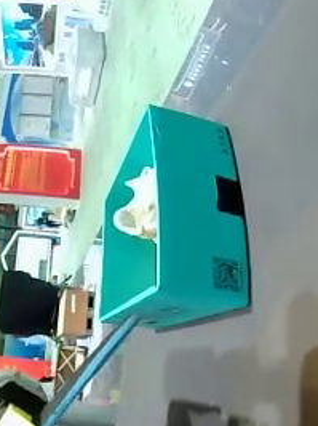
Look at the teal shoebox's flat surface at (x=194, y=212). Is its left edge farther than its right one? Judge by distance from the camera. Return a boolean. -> False
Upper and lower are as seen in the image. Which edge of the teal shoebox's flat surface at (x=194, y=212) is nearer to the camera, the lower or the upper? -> Lower
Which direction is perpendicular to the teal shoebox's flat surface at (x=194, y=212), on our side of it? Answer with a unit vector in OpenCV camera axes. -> [0.36, -0.41, -0.84]
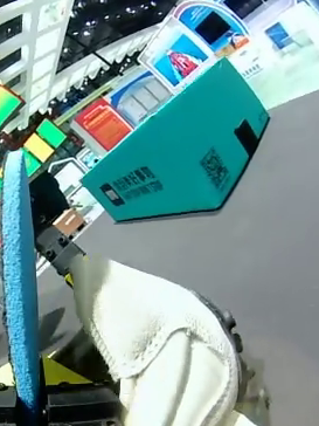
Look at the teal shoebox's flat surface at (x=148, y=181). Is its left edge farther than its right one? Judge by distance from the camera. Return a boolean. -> True
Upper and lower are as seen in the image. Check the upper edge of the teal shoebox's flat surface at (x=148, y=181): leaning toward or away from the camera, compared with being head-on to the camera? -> Toward
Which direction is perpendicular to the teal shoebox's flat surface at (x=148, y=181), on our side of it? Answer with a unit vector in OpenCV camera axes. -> [-0.60, 0.65, -0.46]
